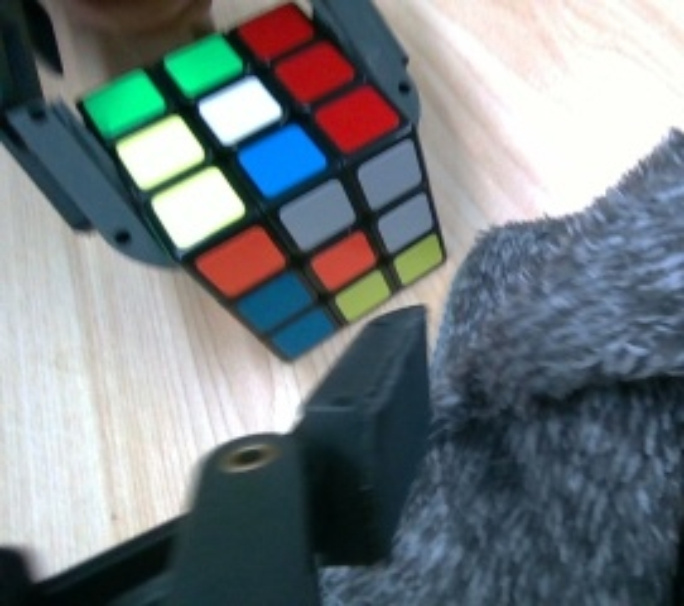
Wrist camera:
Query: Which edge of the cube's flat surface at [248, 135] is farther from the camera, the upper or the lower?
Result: The upper edge.
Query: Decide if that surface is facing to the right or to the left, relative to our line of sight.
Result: To the left.
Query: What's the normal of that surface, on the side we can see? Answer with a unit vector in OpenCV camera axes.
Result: x=-0.20, y=-0.33, z=-0.92
